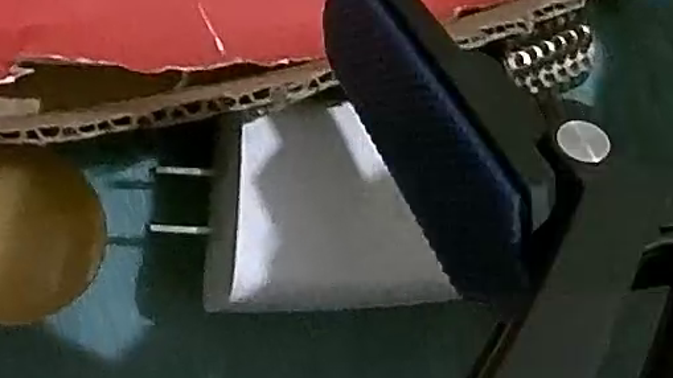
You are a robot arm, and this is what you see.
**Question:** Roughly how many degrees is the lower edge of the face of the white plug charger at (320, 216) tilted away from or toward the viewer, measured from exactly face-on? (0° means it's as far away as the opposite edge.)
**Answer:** Toward the viewer by 11°

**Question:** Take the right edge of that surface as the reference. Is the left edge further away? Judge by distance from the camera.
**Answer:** No

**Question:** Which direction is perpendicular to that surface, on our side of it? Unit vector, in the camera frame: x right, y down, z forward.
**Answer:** [0.38, -0.22, -0.90]

